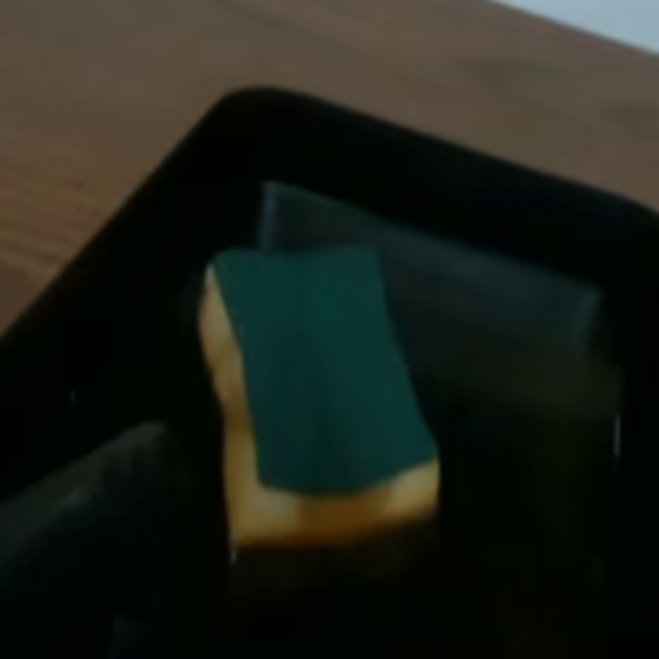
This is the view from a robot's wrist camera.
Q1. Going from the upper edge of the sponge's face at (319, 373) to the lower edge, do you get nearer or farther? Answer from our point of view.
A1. nearer

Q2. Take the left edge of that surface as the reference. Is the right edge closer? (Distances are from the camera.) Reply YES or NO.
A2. NO

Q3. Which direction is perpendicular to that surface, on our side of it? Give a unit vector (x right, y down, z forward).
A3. x=0.15, y=-0.68, z=-0.72

